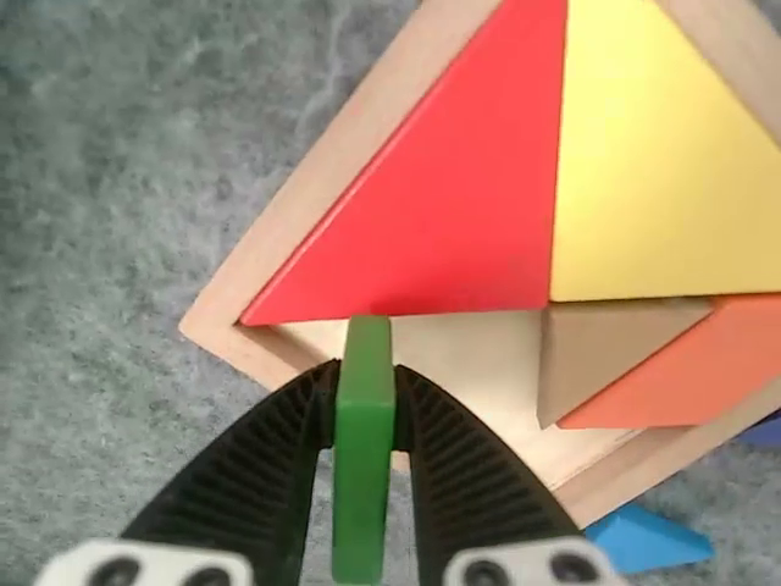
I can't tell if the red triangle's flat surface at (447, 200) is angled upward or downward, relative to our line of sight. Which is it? Down.
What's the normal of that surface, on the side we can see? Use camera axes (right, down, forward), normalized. (-0.06, 0.48, -0.87)
